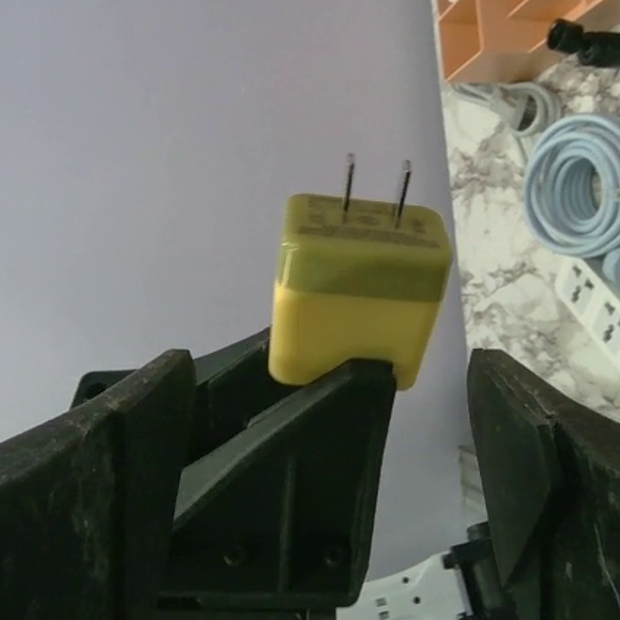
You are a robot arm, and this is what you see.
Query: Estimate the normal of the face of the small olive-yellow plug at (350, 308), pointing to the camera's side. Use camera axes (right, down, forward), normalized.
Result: [-0.01, 0.60, -0.80]
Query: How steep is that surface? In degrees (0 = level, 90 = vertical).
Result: 77°
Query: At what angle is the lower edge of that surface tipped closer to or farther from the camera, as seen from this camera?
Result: farther by 37°
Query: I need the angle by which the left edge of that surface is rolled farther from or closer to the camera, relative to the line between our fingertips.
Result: closer by 2°
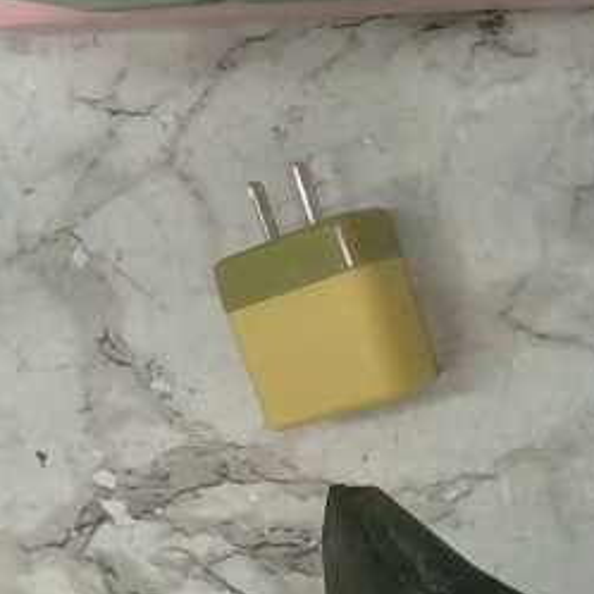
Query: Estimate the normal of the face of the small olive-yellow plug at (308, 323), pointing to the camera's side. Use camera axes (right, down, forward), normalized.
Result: [-0.43, 0.15, -0.89]
